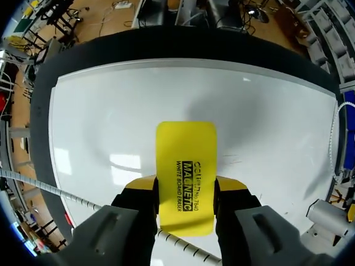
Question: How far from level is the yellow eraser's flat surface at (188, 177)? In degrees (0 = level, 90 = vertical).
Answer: 7 degrees

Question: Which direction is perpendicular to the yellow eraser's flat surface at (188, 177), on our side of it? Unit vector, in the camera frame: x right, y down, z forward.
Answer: [-0.05, -0.07, -1.00]

